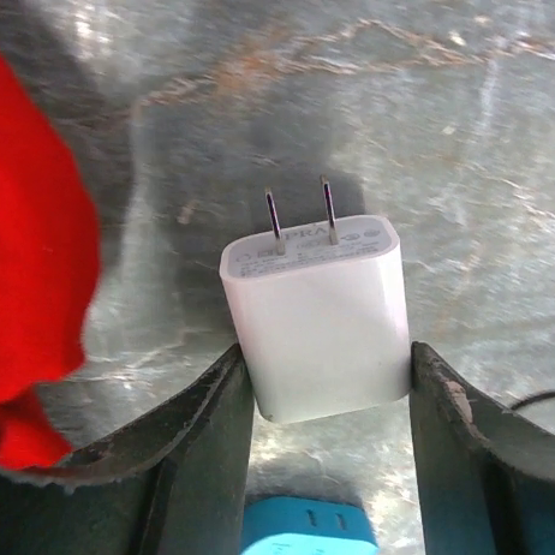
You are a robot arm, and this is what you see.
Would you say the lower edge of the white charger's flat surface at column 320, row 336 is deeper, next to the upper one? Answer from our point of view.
Yes

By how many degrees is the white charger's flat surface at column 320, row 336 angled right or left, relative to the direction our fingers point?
Right by 6 degrees

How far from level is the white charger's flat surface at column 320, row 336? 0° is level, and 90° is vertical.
9 degrees

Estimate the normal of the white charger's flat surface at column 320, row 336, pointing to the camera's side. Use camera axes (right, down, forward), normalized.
[-0.01, 0.43, -0.90]

